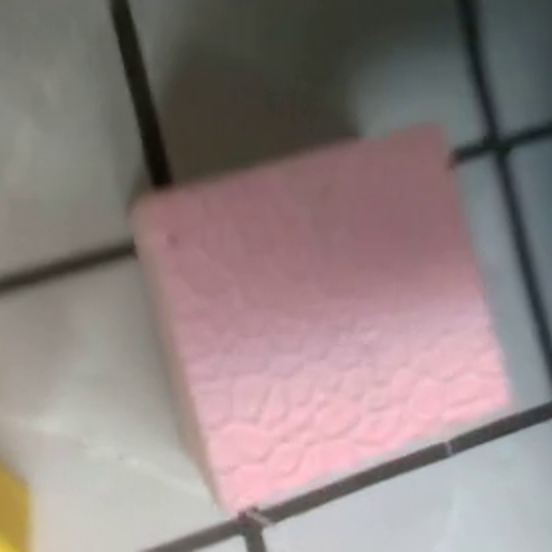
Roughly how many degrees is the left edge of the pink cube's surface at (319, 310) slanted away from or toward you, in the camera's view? 11 degrees toward.
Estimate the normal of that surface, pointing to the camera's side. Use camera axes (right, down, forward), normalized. x=0.15, y=0.09, z=-0.98
